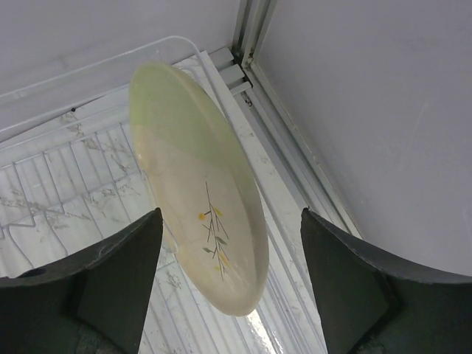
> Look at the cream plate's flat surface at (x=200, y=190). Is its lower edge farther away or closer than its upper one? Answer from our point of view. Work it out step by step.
Normal (right, down, forward): [-0.80, 0.34, -0.49]
Result: Farther away.
